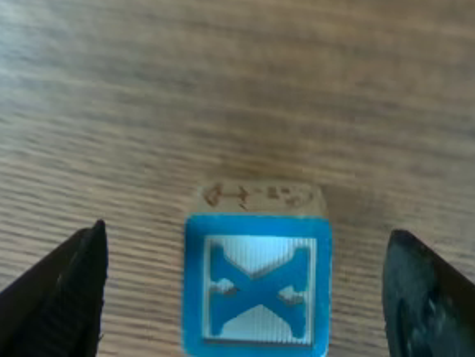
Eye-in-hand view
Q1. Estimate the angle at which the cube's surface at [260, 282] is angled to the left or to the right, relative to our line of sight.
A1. to the right by 3°

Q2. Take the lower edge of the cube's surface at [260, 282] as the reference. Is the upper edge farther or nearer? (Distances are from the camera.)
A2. nearer

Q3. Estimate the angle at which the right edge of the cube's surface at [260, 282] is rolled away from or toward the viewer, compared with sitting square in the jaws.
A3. away from the viewer by 1°

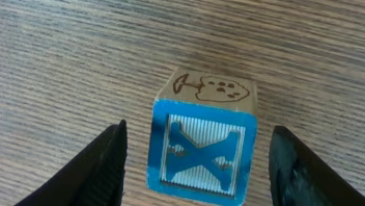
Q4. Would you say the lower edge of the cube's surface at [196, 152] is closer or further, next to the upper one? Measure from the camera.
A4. further

